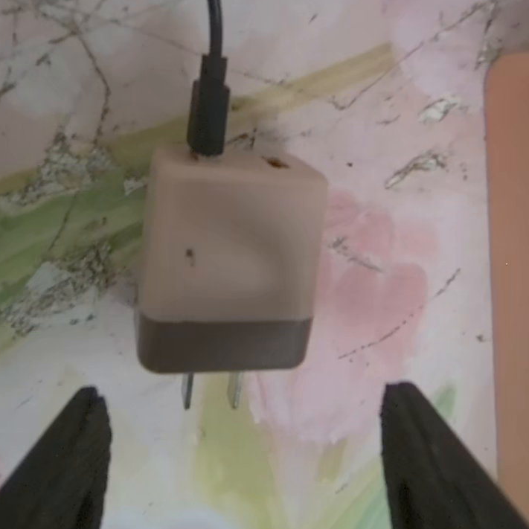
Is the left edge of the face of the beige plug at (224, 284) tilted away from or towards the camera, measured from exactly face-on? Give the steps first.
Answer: Normal (right, down, forward): x=0.28, y=0.38, z=-0.88
Result: towards
